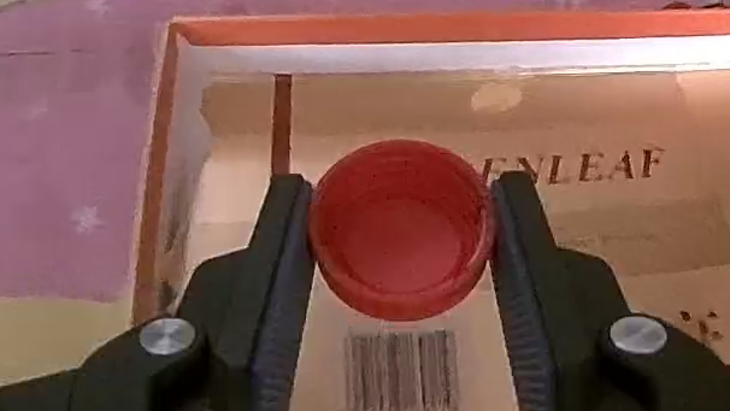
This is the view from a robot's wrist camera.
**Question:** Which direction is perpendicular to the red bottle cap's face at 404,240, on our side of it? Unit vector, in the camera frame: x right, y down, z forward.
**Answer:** (-0.22, -0.22, -0.95)

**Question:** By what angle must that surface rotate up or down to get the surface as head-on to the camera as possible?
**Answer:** Turn it 10 degrees down.

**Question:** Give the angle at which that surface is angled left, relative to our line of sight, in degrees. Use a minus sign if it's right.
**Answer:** 10

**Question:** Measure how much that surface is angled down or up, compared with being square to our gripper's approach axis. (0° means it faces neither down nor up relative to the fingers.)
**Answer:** 44 degrees up.

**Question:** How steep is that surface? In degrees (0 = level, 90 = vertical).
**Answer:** 18 degrees.

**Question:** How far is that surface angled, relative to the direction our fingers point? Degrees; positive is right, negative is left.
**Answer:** -15

